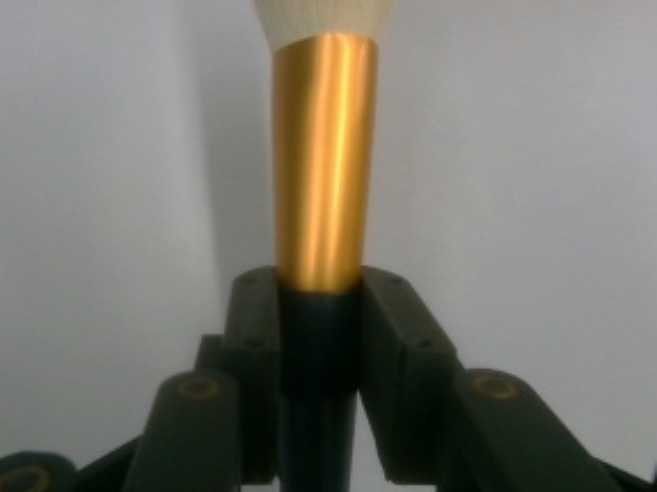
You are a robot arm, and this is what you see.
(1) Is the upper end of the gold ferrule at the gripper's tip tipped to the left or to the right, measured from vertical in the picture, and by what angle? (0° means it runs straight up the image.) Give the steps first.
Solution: Ends: upper (x=330, y=35); lower (x=318, y=290)
Result: To the right by 3°.
